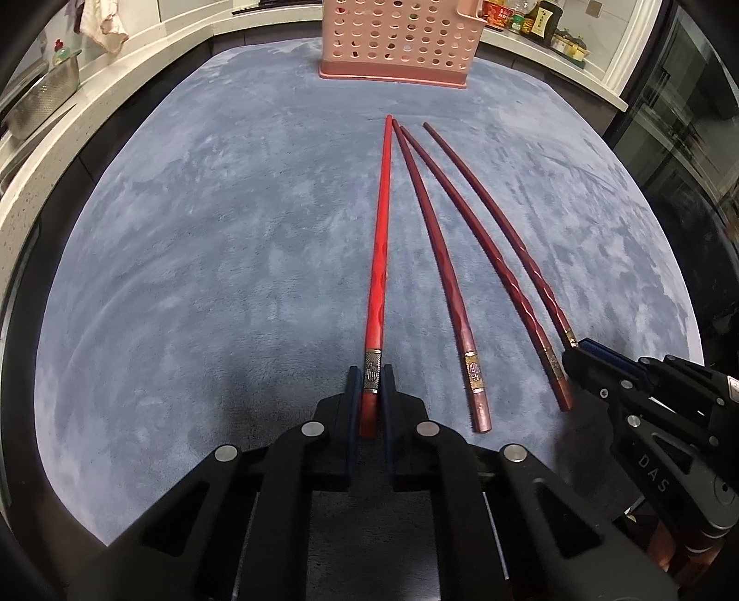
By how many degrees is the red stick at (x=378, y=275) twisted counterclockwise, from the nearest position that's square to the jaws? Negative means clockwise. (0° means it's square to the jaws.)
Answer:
-5
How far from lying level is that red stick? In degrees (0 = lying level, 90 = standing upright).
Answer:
0 deg
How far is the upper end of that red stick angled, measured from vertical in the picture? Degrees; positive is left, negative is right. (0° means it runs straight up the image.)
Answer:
-4
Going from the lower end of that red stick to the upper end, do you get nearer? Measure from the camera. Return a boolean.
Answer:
False
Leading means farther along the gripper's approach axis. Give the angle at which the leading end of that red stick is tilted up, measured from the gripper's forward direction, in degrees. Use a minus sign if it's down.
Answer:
50
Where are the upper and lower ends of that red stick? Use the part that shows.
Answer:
(x=388, y=114) and (x=366, y=437)
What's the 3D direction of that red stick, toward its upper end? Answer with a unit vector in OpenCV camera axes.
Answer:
x=0.07, y=-0.91, z=0.42
